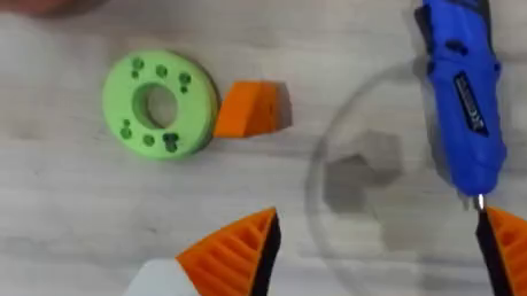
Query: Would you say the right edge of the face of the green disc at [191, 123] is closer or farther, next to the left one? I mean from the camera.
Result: closer
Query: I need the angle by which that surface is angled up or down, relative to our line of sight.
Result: 2° down
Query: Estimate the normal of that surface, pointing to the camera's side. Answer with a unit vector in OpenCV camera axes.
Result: [-0.28, 0.08, -0.96]
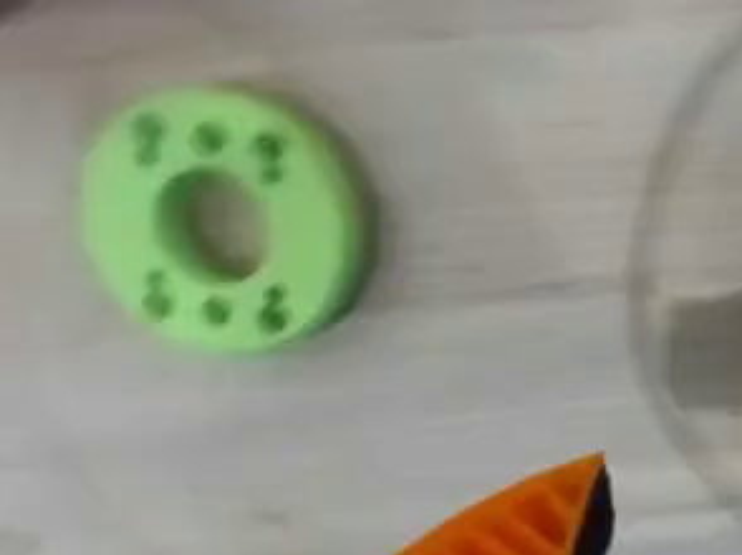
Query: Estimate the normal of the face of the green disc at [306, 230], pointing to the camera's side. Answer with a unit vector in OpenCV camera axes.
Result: [-0.40, 0.14, -0.90]
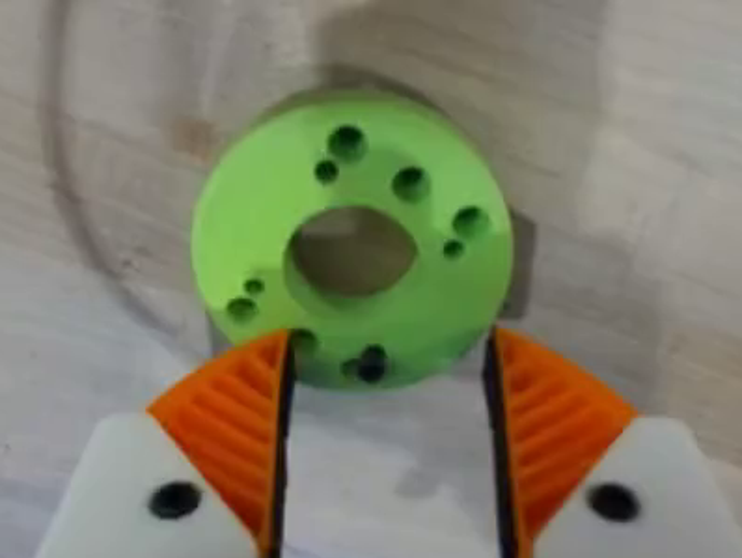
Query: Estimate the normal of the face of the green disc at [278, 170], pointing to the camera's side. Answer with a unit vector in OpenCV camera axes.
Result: [-0.01, 0.46, -0.89]
